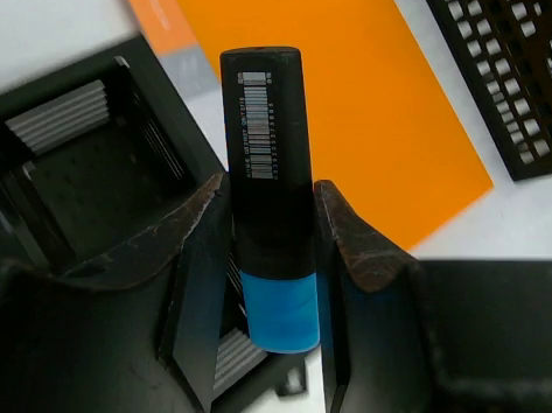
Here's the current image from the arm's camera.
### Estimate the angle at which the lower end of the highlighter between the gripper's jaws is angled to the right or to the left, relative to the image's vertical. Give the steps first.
Ends: lower (283, 353); upper (257, 47)
Result: 5° to the right

